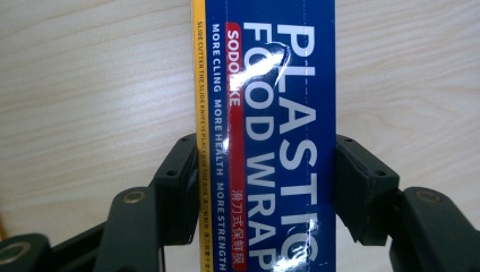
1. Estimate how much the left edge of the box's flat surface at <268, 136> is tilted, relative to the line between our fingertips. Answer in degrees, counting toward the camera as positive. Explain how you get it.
Normal (right, down, forward): [0.10, 0.04, -0.99]
Line between the fingertips: [1.00, 0.00, 0.00]
Result: 6
